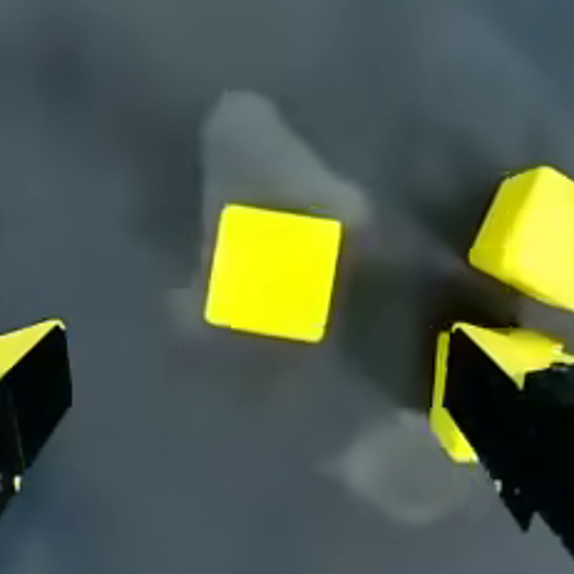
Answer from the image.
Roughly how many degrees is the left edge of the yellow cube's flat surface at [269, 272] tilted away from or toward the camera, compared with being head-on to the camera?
3 deg away
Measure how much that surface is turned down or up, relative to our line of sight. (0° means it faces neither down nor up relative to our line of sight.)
3 deg down
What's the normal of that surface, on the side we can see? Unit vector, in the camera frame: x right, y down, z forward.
x=-0.02, y=0.08, z=-1.00
